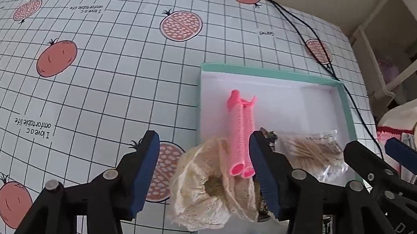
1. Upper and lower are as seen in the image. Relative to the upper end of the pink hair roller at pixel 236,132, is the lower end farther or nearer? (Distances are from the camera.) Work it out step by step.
Ends: lower 237,175; upper 234,89
Axis, upper to lower (right, down, forward): x=-0.08, y=0.67, z=-0.74
Result: nearer
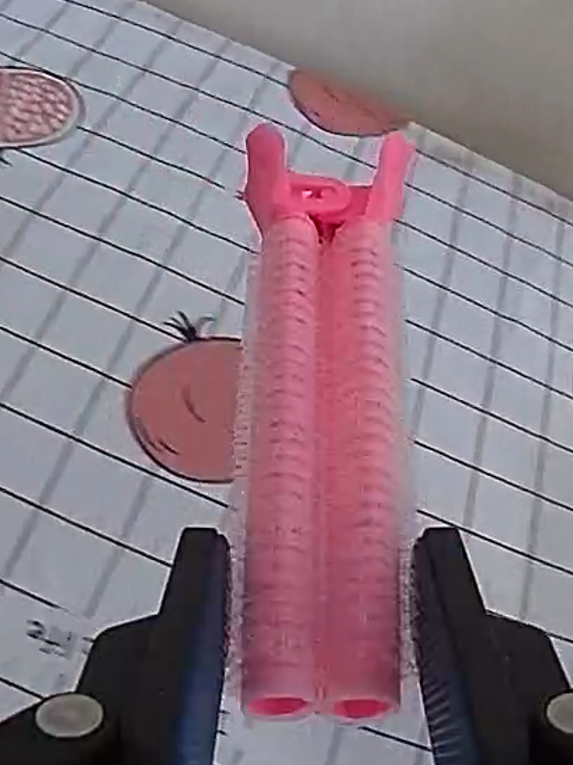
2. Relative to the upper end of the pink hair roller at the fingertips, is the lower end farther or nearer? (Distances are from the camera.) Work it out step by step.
Ends: lower 311,720; upper 327,125
Axis, upper to lower (right, down, forward): x=-0.05, y=0.83, z=-0.56
Result: nearer
